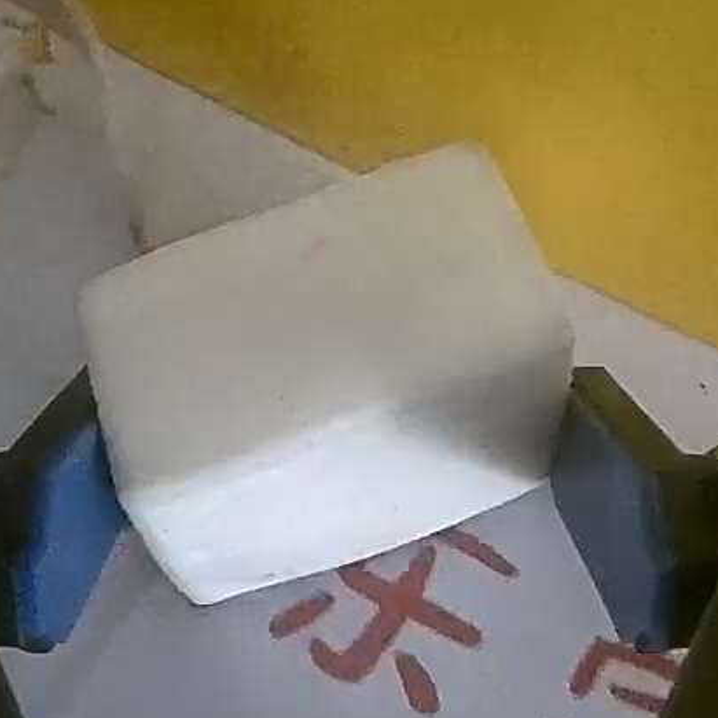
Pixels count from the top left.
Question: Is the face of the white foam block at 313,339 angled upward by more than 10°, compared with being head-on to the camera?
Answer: yes

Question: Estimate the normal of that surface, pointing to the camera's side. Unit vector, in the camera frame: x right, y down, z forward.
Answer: (-0.10, -0.41, -0.91)

